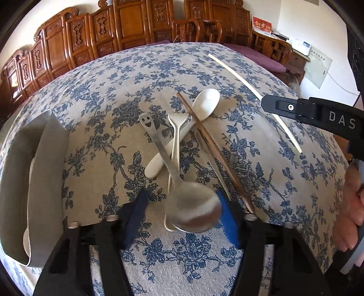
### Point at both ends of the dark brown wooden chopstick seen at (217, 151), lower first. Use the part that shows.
(253, 213) and (176, 92)

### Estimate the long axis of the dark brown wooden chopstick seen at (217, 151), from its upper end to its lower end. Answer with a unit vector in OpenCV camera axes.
x=0.40, y=0.77, z=-0.50

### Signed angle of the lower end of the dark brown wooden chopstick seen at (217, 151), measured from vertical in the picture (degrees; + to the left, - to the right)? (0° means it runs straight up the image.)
-32

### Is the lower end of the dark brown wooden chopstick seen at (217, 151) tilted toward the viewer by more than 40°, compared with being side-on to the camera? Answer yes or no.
No

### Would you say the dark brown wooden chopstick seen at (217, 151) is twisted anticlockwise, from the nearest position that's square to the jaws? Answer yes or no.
Yes

